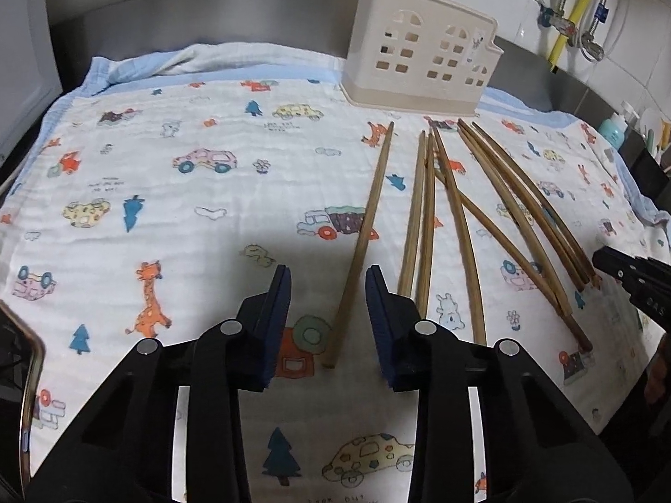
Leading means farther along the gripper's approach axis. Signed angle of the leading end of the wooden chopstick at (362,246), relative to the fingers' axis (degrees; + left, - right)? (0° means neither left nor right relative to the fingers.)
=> -19
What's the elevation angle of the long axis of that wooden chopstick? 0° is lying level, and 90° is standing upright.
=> 1°
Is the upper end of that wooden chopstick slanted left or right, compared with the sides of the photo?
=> right
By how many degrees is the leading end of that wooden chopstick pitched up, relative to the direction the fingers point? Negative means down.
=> 31
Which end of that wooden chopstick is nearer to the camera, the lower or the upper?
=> lower
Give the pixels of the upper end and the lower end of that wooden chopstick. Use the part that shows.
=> (390,121) and (327,368)
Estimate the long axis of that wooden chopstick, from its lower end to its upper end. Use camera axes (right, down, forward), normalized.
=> x=0.26, y=-0.80, z=0.54
